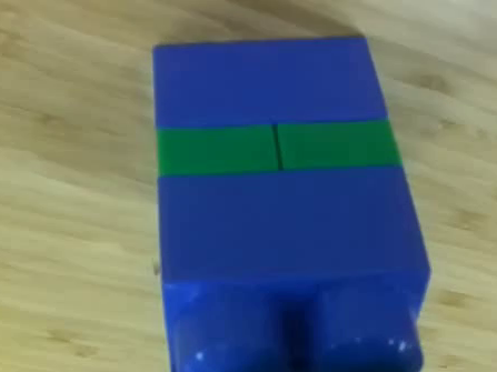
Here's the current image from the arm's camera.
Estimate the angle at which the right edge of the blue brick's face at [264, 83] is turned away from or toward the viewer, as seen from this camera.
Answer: 1° away
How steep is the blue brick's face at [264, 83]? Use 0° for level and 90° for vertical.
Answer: 90°
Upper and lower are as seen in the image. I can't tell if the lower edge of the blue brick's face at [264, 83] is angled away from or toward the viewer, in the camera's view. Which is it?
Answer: Toward
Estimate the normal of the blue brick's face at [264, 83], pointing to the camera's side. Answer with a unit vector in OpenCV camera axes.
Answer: (0.00, -0.76, -0.65)
